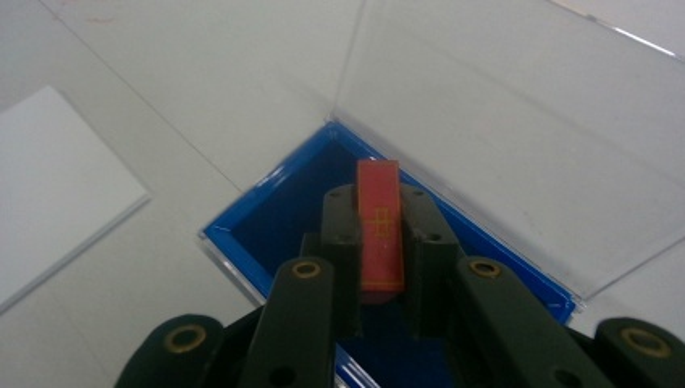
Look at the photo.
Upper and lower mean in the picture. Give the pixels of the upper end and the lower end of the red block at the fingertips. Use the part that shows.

(378, 158) and (383, 301)

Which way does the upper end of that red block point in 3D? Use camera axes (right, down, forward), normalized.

x=0.01, y=-0.92, z=0.38

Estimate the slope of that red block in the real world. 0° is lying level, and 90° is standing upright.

4°

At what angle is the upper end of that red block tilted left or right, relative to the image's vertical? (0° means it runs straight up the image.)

Left by 2°

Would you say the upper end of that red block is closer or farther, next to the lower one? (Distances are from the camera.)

Farther

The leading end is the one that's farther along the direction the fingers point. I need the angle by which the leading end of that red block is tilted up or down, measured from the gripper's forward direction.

Up by 49°

